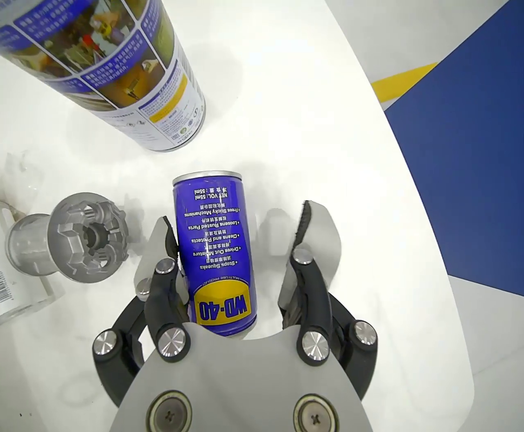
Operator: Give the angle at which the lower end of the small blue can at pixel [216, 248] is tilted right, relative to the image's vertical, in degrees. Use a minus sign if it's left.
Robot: 7
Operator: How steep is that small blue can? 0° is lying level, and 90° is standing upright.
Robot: 1 deg.
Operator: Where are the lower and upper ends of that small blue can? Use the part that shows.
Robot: [227, 336] and [206, 171]
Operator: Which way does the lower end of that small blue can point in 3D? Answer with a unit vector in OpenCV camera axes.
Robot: (0.13, 0.99, 0.01)
